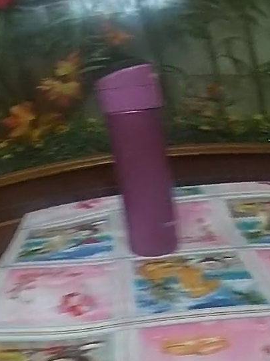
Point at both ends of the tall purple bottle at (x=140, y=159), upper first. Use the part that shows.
(x=122, y=66) and (x=153, y=255)
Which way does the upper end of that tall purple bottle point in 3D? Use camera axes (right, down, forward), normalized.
(-0.13, -0.96, -0.23)
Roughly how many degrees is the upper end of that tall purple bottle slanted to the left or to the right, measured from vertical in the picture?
Left by 9°.
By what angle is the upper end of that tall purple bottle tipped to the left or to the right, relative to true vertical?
Left by 2°.
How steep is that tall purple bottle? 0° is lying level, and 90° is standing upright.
88°.
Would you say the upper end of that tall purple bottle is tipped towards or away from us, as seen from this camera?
Towards.
